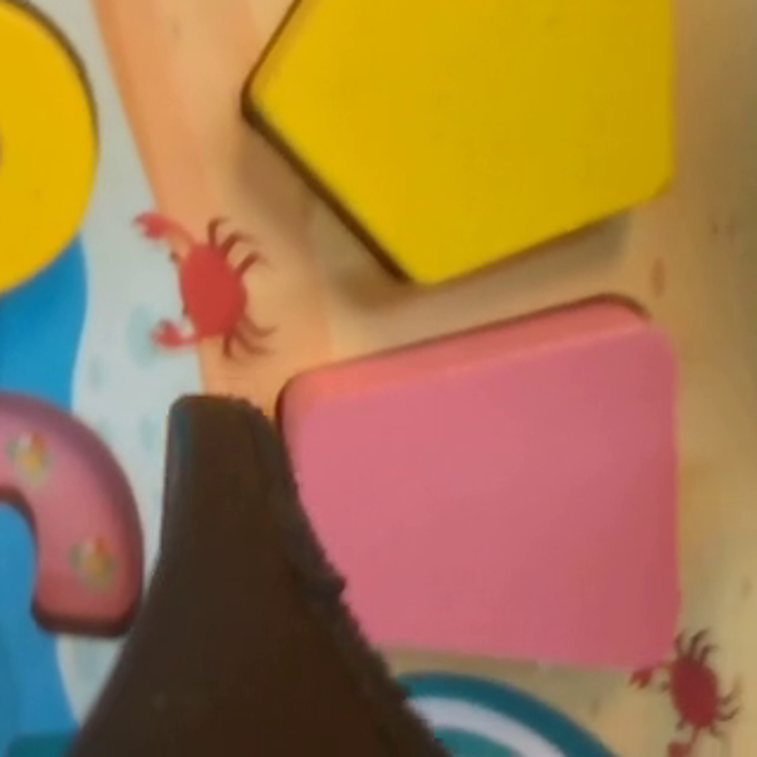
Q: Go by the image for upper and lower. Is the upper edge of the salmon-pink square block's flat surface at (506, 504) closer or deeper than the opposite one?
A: closer
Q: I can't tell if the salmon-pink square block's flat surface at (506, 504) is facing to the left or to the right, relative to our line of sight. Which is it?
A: right
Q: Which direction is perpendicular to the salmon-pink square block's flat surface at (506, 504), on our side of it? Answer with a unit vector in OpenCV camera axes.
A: (0.16, 0.29, -0.94)
